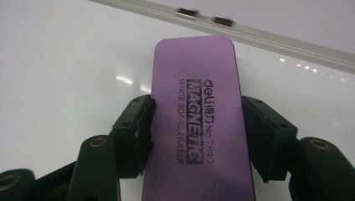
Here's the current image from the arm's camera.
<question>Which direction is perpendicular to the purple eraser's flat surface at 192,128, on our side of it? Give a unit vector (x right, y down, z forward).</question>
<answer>(-0.11, -0.36, -0.93)</answer>
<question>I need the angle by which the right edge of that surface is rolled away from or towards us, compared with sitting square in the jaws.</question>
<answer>7 degrees towards</answer>
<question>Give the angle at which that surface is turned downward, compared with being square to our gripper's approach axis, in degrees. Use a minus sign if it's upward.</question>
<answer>-39</answer>
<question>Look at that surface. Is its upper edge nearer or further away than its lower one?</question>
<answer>Further away</answer>
